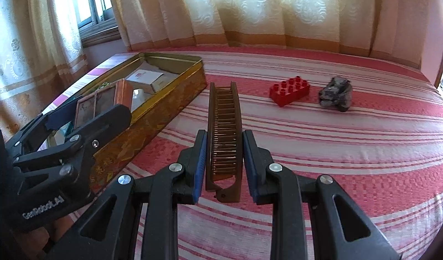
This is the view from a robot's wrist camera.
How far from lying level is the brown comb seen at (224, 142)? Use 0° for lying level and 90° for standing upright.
16°
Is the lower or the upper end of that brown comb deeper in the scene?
The upper end
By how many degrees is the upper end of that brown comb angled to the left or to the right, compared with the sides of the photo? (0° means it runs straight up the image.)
0°
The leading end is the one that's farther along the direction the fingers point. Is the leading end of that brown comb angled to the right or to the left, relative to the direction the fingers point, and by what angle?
0°
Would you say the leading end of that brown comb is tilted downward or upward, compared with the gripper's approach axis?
Upward
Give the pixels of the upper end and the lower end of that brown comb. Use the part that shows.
(224, 82) and (223, 202)
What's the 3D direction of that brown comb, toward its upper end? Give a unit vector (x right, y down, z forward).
[0.01, -0.90, 0.44]
